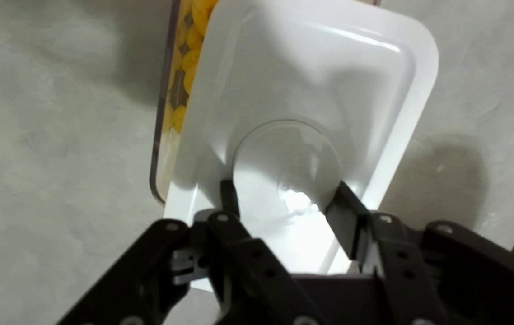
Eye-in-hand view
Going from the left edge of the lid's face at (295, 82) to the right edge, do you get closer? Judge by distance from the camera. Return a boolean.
False
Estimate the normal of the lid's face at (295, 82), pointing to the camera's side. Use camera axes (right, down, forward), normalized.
[0.09, 0.35, -0.93]
